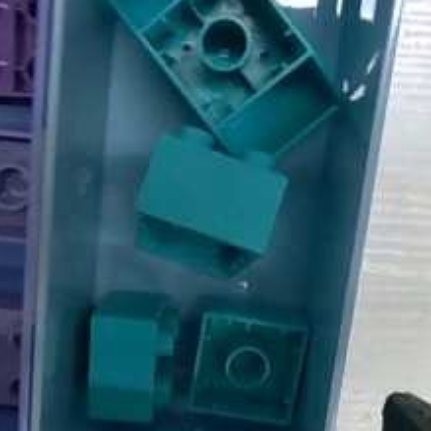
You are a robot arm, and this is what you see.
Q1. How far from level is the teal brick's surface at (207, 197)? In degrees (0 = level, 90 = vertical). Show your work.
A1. Normal (right, down, forward): [0.09, -0.13, -0.99]
Up: [-0.01, 0.13, -0.99]
Result: 16°

